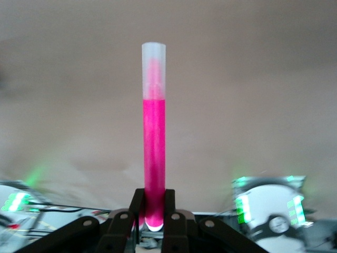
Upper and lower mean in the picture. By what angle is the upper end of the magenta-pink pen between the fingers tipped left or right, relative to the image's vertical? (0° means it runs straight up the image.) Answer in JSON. {"direction": "left", "degrees": 1}
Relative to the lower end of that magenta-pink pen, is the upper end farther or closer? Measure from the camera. closer
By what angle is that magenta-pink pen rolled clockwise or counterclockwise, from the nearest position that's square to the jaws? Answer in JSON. {"direction": "none", "degrees": 0}
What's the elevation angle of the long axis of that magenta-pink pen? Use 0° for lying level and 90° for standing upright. 35°
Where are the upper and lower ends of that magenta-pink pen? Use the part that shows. x=152, y=42 and x=156, y=231
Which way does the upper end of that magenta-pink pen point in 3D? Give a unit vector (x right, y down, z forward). [-0.01, -0.98, -0.18]
